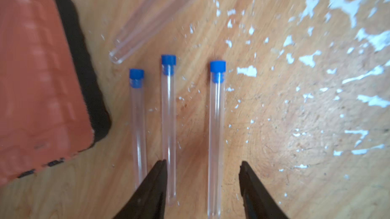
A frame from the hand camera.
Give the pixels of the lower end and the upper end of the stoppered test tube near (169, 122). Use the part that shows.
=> (172, 204) and (166, 54)
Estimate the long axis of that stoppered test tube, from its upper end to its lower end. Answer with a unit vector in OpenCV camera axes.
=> (0.03, 0.97, 0.22)
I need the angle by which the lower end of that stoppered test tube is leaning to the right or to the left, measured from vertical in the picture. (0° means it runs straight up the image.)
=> to the right by 2°
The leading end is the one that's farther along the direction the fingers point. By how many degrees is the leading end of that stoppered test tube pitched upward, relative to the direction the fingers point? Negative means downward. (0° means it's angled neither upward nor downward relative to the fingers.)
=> 68
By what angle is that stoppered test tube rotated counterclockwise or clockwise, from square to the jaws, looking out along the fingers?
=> counterclockwise by 1°
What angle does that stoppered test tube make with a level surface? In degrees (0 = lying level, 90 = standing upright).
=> 3°
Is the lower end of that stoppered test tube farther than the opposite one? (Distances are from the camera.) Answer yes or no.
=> yes
